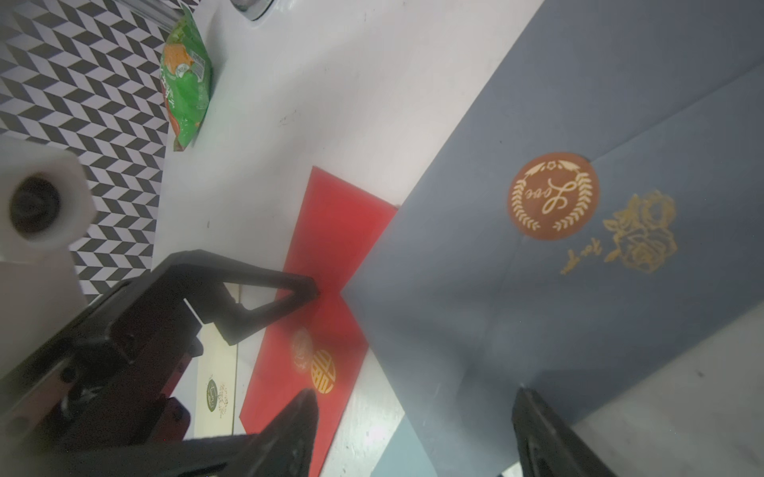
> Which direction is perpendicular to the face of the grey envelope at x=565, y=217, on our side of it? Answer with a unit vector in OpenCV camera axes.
[-0.68, -0.12, -0.73]
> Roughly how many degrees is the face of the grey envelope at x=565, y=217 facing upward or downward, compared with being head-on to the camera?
Upward by 11 degrees
